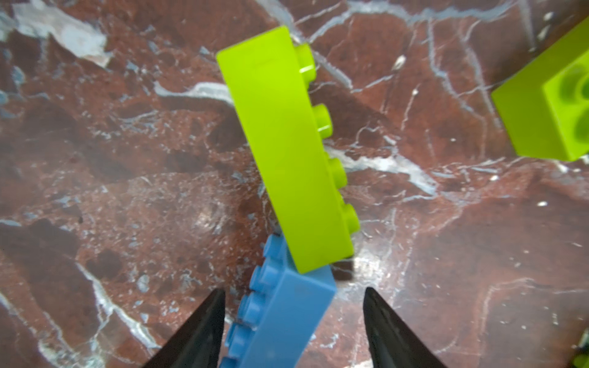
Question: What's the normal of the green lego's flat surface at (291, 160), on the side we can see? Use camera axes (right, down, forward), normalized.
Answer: (0.05, 0.25, -0.97)

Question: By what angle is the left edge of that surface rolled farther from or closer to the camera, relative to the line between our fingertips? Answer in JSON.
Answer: {"direction": "closer", "degrees": 2}

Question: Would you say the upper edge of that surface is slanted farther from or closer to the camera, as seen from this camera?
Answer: closer

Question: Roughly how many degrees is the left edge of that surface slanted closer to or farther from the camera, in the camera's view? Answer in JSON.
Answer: {"direction": "closer", "degrees": 2}

